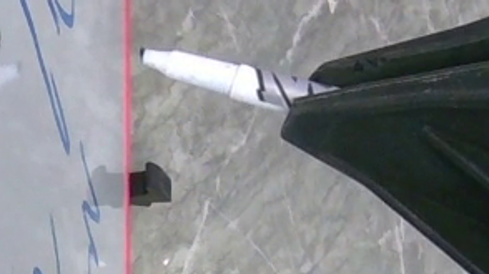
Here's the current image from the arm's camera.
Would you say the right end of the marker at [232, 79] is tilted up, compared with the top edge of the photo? No.
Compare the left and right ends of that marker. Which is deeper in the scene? Left.
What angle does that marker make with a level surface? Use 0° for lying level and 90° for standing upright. 39°.
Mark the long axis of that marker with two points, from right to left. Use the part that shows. [328, 103] and [140, 56]
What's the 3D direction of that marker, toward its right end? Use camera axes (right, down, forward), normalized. x=0.94, y=0.29, z=-0.16
